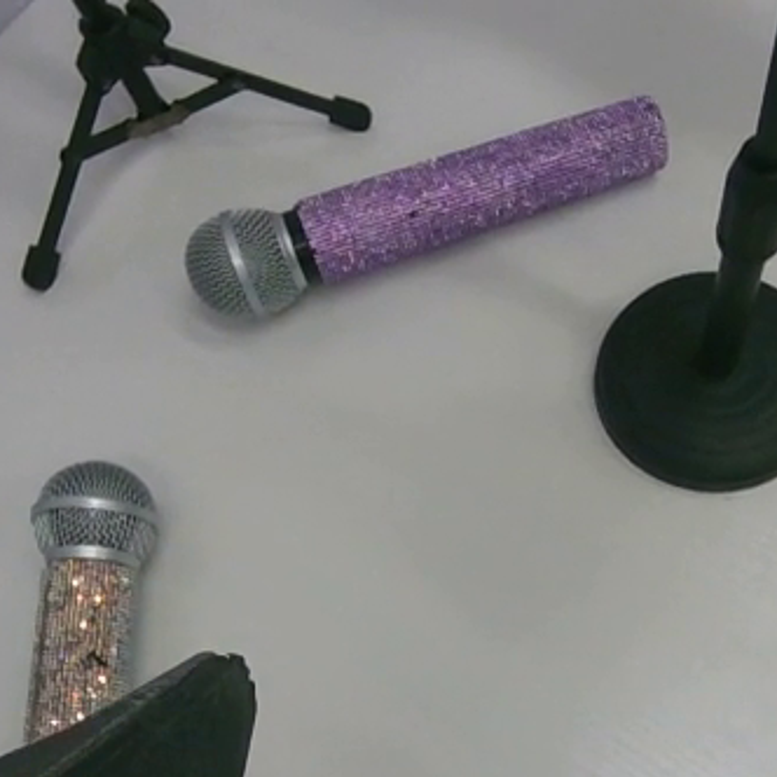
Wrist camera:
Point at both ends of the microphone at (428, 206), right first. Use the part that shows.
(665, 126) and (194, 288)

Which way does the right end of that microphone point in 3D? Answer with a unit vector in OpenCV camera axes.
(0.93, -0.35, 0.04)

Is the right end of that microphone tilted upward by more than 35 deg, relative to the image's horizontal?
no

